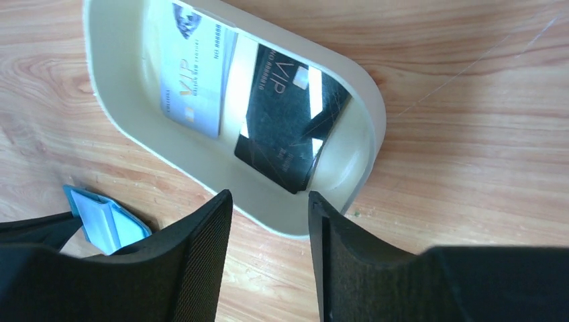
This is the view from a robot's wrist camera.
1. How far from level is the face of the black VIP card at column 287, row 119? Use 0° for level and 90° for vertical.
0 degrees
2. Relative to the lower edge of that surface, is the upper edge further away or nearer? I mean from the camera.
nearer
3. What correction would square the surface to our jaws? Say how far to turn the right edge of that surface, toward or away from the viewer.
turn it 27 degrees away from the viewer
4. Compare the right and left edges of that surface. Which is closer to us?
the right edge
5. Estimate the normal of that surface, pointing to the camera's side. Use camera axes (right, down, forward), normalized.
(-0.45, 0.40, -0.79)
